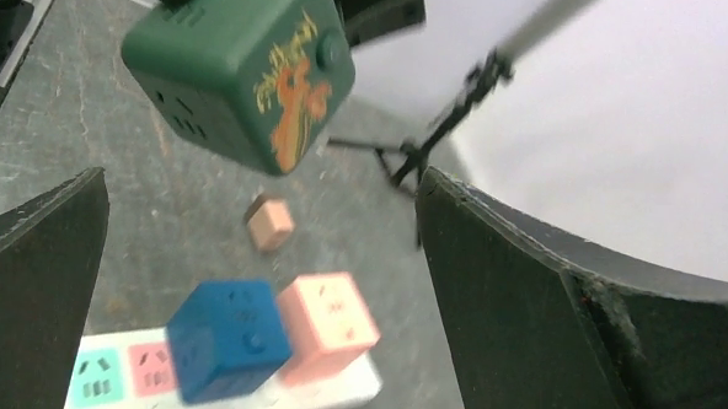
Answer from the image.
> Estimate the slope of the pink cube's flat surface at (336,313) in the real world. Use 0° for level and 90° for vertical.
1 degree
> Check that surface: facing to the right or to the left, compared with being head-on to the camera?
Right
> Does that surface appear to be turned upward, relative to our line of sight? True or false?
True
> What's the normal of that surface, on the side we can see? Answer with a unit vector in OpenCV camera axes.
x=0.58, y=-0.62, z=-0.53
